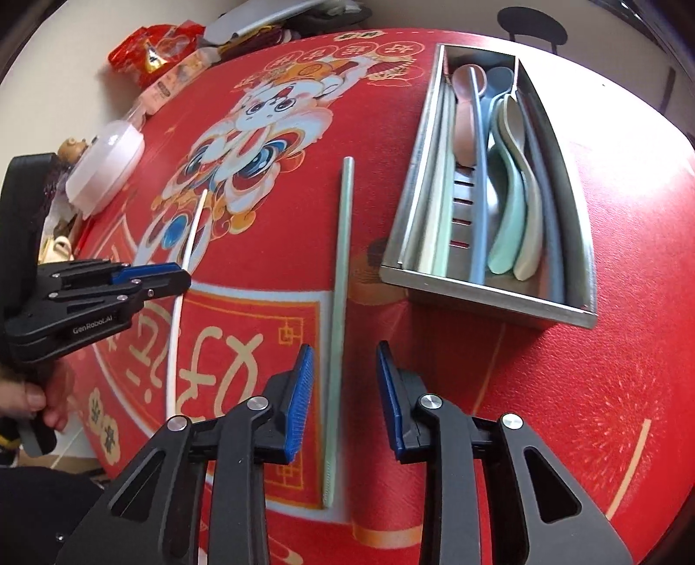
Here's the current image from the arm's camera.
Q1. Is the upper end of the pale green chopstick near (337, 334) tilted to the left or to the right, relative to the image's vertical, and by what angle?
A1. 4° right

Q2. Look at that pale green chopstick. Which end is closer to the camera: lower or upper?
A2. lower

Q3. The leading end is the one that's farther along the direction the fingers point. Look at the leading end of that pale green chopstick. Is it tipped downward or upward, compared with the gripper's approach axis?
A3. up

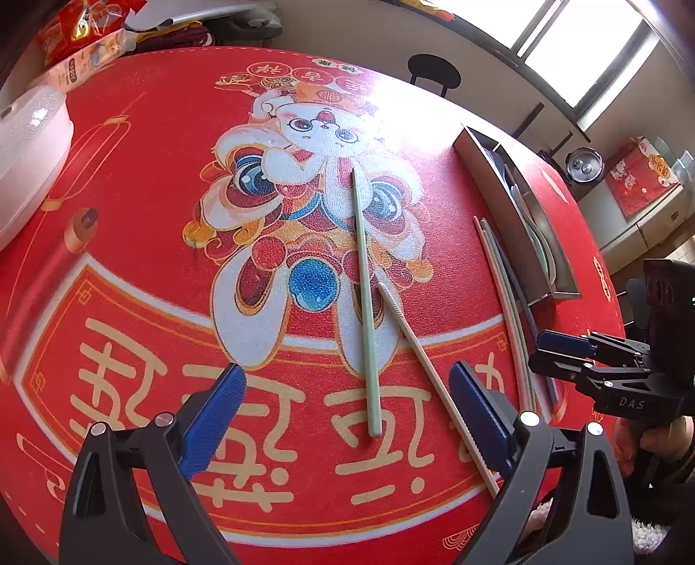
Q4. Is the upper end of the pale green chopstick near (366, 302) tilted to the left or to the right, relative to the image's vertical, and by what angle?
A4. 5° left

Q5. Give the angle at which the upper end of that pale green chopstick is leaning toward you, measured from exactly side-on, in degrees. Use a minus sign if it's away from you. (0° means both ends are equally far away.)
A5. -28

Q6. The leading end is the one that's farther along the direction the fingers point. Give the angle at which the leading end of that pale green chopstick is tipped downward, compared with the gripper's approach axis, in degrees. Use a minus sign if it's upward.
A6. -50

